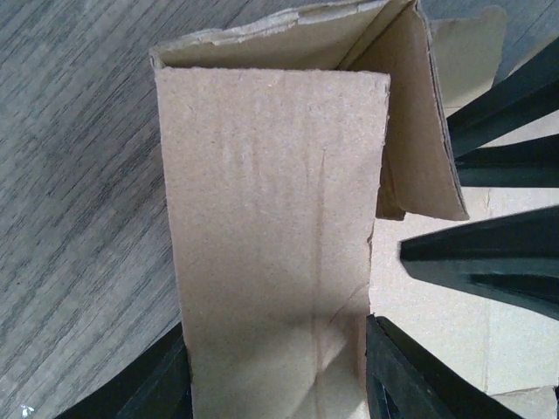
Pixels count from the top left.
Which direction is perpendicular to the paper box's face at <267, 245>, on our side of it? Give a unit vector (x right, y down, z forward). (0.30, 0.17, -0.94)
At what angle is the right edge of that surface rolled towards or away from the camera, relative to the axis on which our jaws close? 19° away.
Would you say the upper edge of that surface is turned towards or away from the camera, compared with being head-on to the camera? Towards.
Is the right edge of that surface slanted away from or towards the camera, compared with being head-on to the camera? Away.
